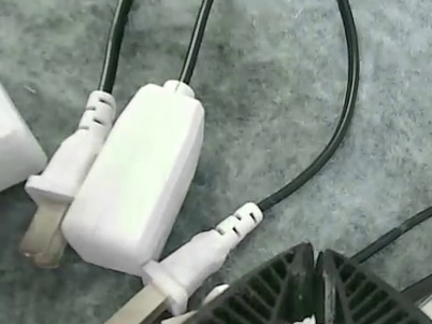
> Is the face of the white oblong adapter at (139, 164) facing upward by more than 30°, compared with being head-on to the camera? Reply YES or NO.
NO
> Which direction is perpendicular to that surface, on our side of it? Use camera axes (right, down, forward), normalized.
(-0.02, -0.37, -0.93)
